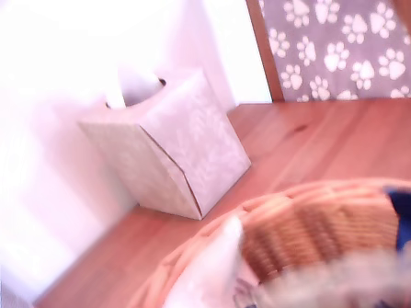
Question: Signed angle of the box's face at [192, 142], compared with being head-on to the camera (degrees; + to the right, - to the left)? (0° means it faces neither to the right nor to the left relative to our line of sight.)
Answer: 38

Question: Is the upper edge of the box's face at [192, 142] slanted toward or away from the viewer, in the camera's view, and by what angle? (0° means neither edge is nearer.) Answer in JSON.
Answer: {"direction": "toward", "degrees": 2}

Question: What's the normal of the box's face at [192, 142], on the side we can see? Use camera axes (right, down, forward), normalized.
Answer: (0.63, 0.04, -0.77)

